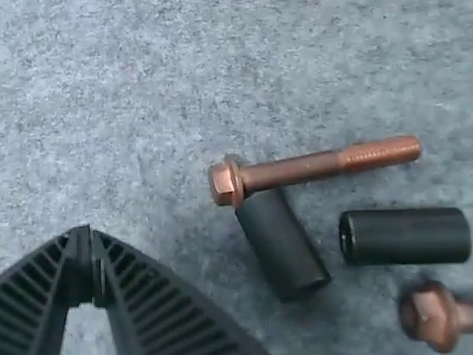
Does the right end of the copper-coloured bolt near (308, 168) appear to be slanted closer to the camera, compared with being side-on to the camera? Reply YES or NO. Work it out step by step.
Ends: right (420, 147); left (210, 187)
Axis, left to right (right, down, forward): x=0.96, y=-0.19, z=0.22
Result: NO
